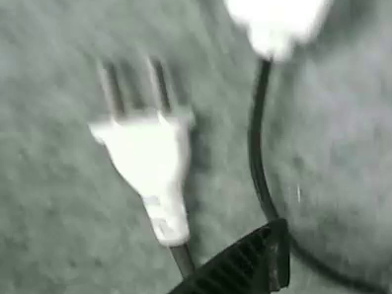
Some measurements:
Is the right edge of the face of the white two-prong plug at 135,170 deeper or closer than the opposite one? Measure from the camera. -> closer
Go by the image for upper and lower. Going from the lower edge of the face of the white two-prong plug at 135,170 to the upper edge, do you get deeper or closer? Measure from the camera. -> closer
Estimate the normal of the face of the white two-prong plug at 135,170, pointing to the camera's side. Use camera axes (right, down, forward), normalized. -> (-0.15, 0.47, -0.87)
